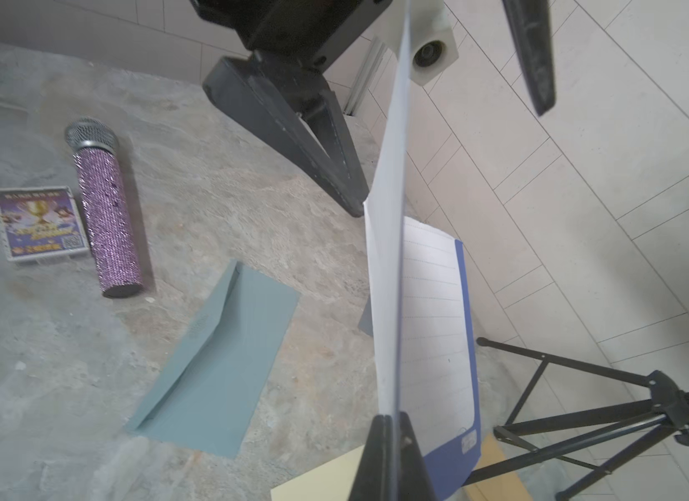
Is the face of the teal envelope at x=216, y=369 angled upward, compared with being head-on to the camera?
yes

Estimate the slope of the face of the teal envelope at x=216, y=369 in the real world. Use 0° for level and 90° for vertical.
1 deg

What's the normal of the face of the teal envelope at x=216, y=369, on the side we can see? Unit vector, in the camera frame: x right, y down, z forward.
(0.41, -0.55, -0.73)

